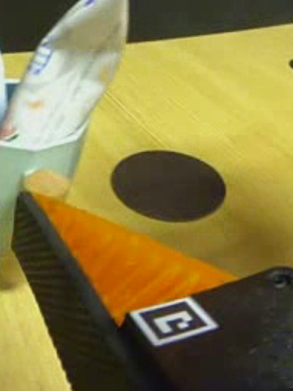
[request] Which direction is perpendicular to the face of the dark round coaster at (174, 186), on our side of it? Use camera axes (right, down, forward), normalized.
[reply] x=0.24, y=-0.70, z=-0.67
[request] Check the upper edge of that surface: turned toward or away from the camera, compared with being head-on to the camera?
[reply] away
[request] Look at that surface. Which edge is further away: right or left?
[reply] right
